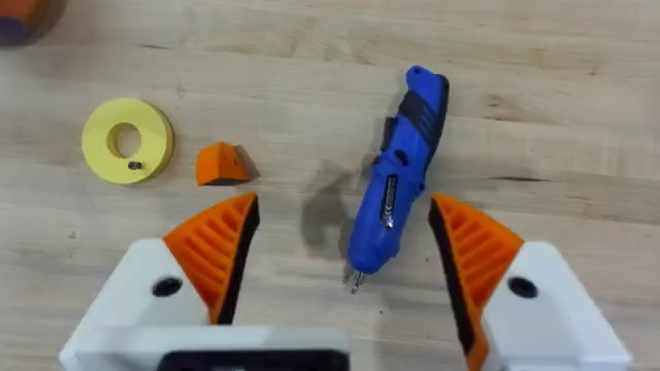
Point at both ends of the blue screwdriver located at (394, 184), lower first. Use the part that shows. (353, 293) and (437, 71)
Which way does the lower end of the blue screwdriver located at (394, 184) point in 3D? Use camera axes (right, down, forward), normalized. [-0.36, 0.93, -0.03]
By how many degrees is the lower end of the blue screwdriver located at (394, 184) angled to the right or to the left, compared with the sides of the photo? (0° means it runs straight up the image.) 21 deg to the left
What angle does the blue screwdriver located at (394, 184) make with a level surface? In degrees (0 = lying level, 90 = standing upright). 3 deg
